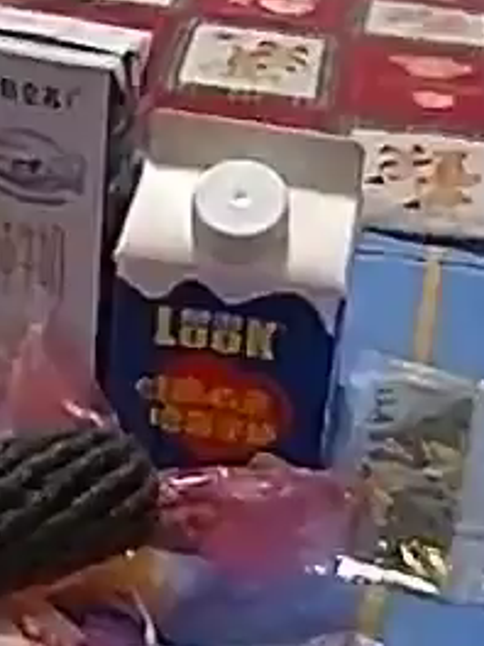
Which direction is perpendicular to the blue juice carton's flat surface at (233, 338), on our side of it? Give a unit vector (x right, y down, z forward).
(-0.14, 0.43, -0.89)
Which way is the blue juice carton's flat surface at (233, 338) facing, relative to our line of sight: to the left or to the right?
Left.
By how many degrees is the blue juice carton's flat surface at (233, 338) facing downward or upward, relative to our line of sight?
Down by 27 deg.
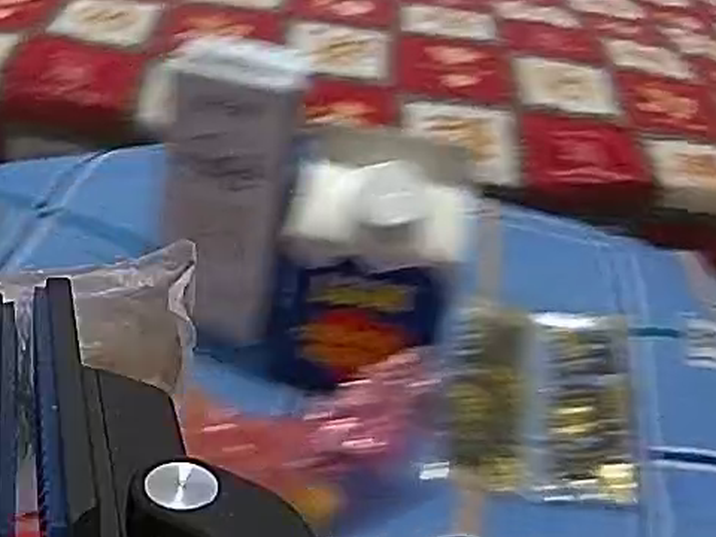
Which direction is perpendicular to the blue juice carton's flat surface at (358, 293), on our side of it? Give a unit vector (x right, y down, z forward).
(-0.07, 0.50, -0.86)
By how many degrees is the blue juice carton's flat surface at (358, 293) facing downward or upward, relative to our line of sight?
Down by 32 deg.
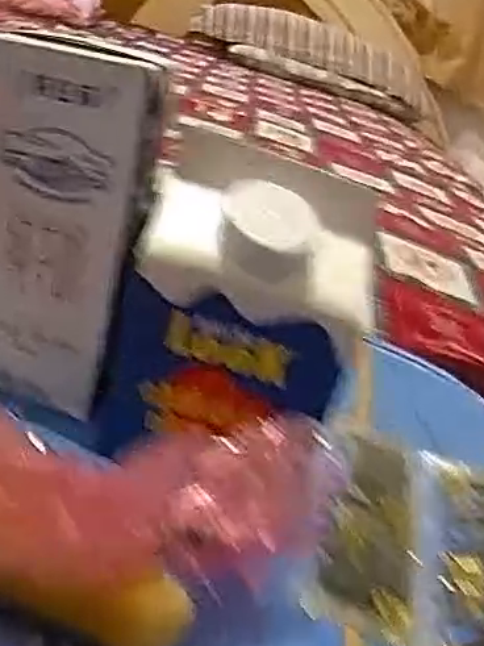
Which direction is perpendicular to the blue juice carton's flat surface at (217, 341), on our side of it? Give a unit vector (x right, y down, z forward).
(-0.04, 0.34, -0.94)
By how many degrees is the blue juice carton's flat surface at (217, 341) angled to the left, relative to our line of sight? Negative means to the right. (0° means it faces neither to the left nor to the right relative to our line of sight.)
4
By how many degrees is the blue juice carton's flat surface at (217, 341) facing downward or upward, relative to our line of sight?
Down by 21 deg.
